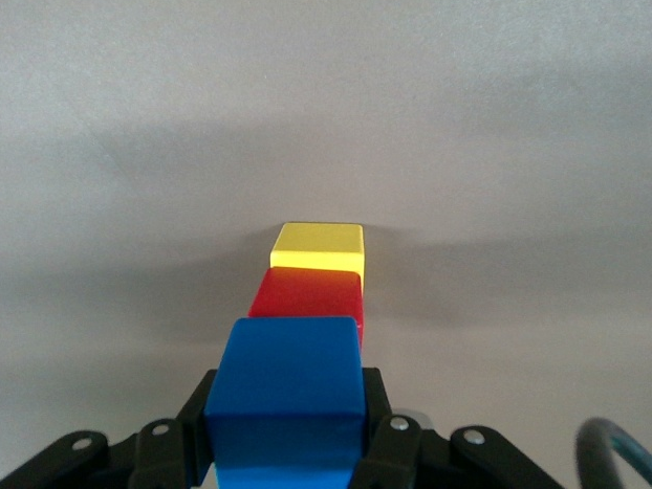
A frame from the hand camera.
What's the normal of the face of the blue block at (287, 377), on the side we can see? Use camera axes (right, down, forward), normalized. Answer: [-0.05, -0.90, -0.43]
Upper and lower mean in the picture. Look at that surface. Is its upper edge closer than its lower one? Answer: no
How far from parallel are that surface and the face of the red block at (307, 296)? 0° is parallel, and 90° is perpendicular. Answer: 5°
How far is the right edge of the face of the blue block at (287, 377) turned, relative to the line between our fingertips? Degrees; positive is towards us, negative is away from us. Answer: 3
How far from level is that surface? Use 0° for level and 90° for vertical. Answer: 86°
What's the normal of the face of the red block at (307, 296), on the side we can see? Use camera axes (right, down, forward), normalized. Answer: [0.04, -0.91, -0.41]
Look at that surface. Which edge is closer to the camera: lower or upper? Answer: the lower edge
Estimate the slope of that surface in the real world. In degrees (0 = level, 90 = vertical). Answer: 88°
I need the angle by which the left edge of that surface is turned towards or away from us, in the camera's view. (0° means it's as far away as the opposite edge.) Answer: 2° towards us
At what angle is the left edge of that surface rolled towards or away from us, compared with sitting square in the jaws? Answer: 2° towards us
